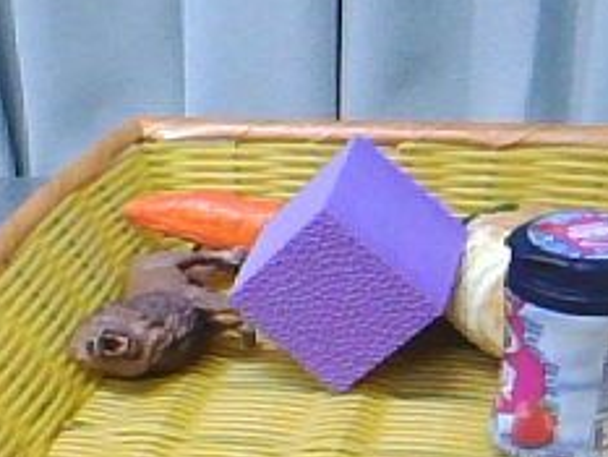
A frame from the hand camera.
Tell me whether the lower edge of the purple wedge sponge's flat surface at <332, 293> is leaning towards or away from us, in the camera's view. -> away
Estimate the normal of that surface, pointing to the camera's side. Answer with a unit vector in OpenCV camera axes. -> [-0.15, 0.51, -0.85]
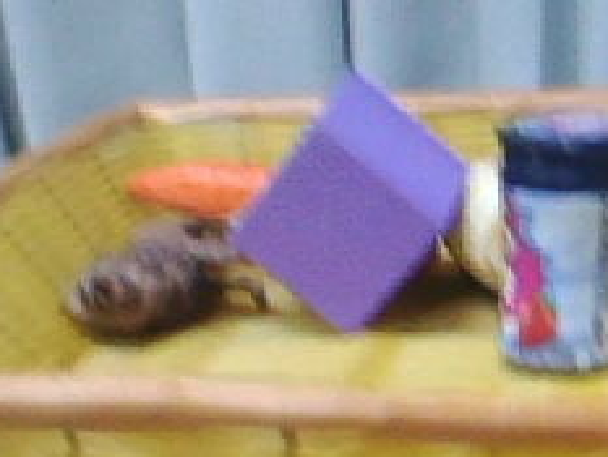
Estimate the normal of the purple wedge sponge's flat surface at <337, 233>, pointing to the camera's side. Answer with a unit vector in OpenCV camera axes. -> [-0.17, 0.41, -0.90]
